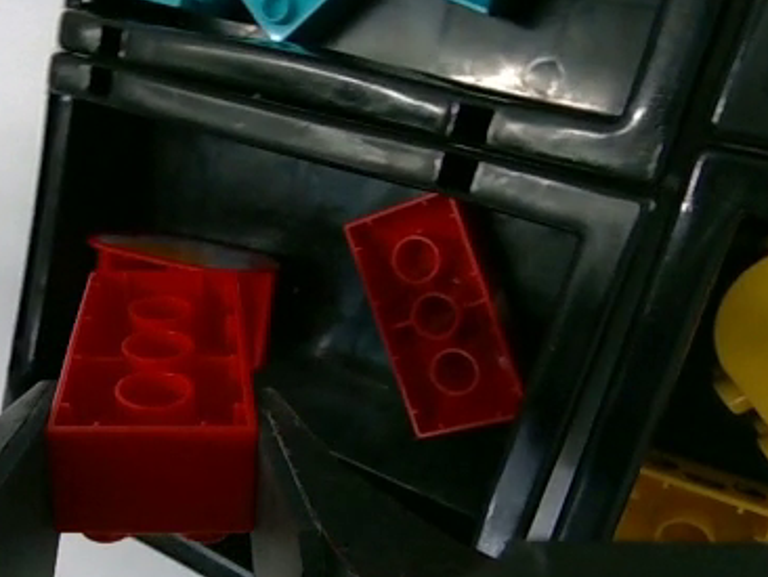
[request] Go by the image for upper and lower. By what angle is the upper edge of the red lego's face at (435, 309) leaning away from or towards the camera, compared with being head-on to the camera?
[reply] towards by 11°
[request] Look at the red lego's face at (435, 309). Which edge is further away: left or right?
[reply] left
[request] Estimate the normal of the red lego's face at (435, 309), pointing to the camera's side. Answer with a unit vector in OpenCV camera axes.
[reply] (-0.27, 0.17, -0.95)
